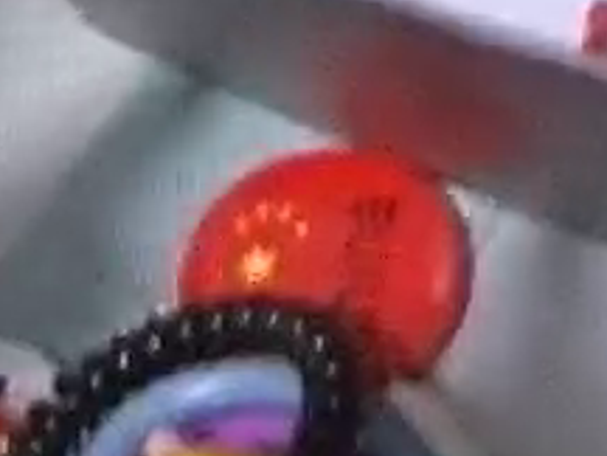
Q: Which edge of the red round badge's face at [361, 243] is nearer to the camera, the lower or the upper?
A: The lower edge.
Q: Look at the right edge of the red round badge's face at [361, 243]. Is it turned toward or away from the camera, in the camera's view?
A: Toward the camera.
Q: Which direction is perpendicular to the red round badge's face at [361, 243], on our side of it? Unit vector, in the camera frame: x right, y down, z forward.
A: [-0.37, -0.37, -0.85]
